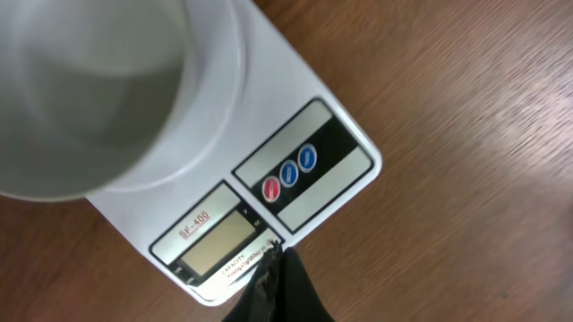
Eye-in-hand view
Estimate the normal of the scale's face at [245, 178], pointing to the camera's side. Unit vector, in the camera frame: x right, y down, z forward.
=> x=0.03, y=0.20, z=-0.98
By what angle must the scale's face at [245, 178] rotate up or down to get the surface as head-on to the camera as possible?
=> turn it 15 deg up
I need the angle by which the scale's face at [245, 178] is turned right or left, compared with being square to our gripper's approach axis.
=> 2 deg right
